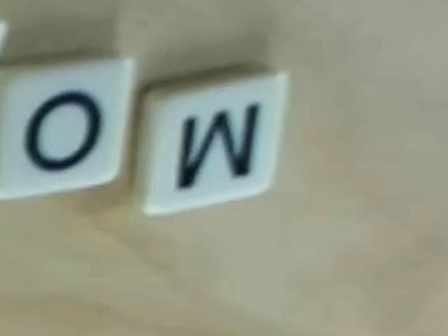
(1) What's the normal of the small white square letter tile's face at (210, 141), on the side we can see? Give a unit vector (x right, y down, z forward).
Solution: (0.54, 0.41, -0.73)
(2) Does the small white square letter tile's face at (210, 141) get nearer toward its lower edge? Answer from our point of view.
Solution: No
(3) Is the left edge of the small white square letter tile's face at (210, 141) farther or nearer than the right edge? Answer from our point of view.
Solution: Nearer
